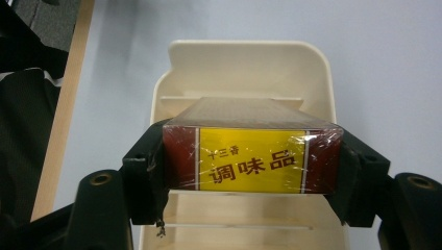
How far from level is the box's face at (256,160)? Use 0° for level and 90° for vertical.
22 degrees.

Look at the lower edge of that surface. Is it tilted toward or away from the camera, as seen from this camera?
Away.

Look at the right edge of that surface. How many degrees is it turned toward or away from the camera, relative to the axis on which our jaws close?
0 degrees.

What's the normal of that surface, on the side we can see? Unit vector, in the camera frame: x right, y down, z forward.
x=0.00, y=0.14, z=-0.99

